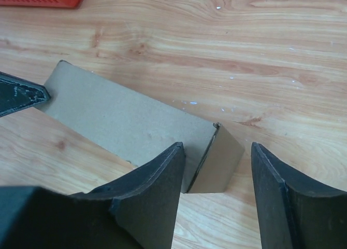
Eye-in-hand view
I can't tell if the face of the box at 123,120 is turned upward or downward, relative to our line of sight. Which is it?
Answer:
Upward.
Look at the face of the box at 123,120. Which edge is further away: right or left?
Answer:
The left edge.
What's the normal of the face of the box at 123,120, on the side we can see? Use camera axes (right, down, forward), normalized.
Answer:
(-0.43, -0.27, -0.86)
